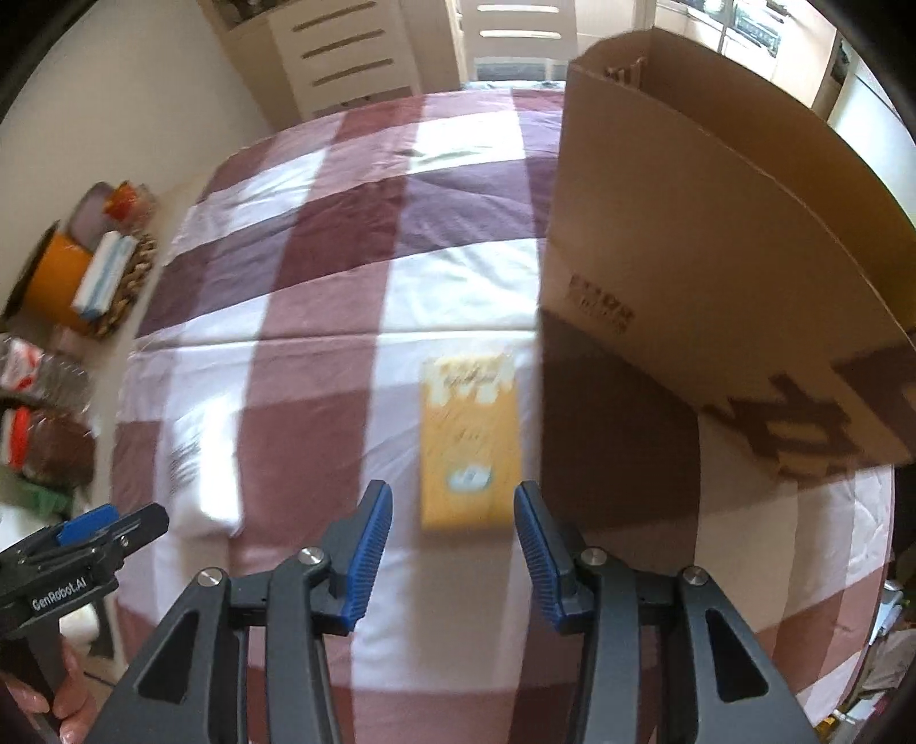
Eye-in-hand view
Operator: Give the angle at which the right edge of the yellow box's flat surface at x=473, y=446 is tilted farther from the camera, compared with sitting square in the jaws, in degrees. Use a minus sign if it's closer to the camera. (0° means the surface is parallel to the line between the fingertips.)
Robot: -8
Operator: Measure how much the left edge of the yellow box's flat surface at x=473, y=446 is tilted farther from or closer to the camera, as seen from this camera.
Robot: 4° farther
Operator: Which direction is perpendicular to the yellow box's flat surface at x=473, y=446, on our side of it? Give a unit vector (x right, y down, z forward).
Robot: x=-0.11, y=-0.32, z=-0.94
